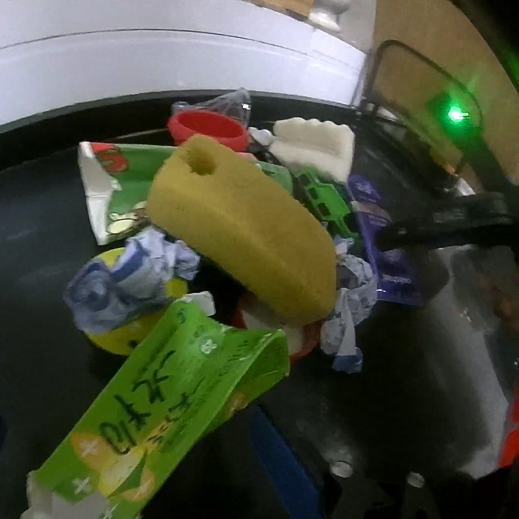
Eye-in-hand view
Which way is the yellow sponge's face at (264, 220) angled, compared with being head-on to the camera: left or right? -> Right
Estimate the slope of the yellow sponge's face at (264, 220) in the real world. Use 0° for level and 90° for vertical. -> 21°
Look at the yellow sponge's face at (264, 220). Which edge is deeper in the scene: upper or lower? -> The upper edge
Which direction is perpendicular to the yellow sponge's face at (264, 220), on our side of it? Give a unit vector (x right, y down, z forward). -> (0.58, -0.36, -0.73)
